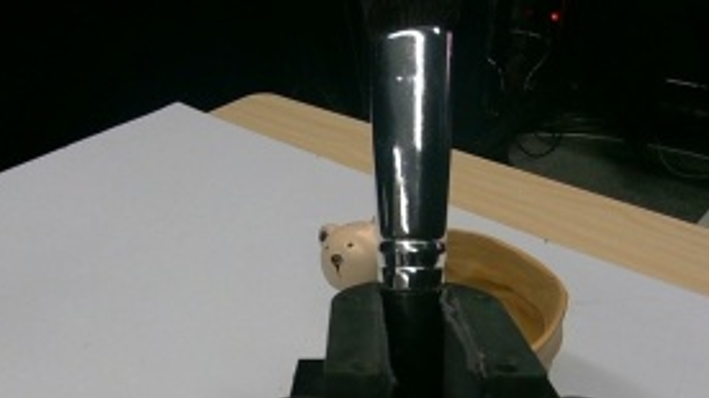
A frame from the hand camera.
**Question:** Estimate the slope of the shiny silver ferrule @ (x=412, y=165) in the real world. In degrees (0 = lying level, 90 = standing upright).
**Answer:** 62 deg

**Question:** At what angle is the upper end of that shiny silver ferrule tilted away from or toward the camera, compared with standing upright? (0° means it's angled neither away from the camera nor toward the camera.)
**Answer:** 28 deg away from the camera

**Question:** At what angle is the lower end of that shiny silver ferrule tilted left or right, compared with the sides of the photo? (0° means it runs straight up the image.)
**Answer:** 0 deg

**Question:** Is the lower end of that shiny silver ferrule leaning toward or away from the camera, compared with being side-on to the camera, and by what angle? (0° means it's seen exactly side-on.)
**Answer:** 0 deg

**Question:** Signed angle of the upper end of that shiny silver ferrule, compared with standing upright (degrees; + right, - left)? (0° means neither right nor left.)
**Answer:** 1

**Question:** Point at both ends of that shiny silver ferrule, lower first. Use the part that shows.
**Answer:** (x=413, y=288) and (x=411, y=29)

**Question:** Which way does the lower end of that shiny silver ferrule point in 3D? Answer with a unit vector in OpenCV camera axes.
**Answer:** (0.03, 1.00, 0.06)

